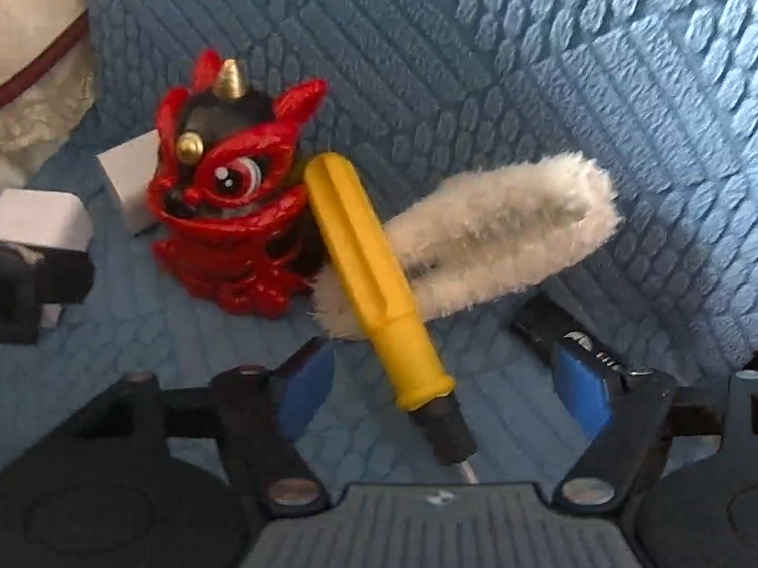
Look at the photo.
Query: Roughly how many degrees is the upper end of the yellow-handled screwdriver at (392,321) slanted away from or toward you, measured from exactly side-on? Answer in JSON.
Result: {"direction": "away", "degrees": 8}
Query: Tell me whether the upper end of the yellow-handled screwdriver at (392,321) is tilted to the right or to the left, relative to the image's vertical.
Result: left
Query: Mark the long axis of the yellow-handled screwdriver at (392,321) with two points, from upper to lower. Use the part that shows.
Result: (320,154) and (471,484)
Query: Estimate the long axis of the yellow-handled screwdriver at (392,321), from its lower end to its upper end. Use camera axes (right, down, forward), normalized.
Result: x=-0.40, y=-0.90, z=0.20
